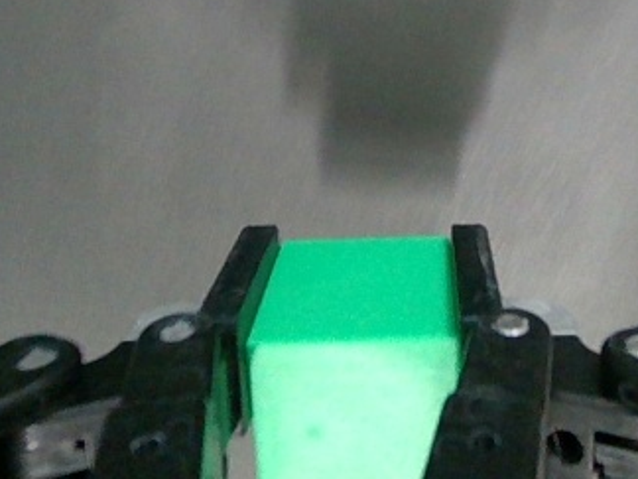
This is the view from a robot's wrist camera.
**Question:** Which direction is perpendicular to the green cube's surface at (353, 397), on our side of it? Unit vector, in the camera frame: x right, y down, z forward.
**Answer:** x=-0.07, y=0.48, z=-0.87

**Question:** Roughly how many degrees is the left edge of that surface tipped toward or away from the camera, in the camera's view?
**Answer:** 2 degrees away from the camera.

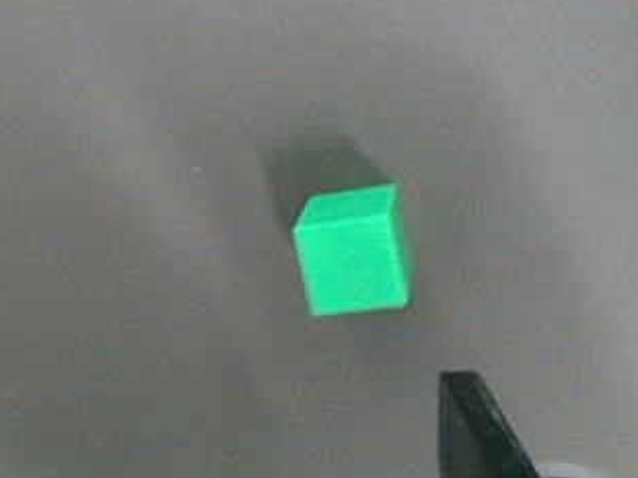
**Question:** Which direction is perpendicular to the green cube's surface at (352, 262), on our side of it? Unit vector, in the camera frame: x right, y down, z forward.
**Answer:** x=-0.13, y=0.38, z=-0.92

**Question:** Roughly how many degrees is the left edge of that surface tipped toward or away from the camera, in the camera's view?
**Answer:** 6 degrees away from the camera.

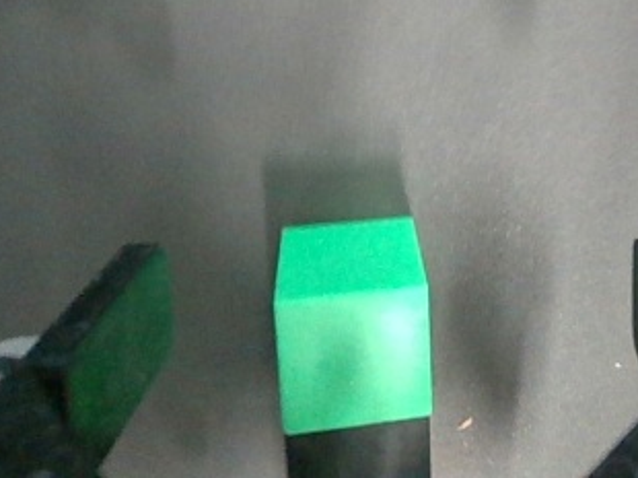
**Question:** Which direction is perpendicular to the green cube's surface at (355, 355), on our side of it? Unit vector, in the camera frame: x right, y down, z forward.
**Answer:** x=-0.02, y=0.42, z=-0.91

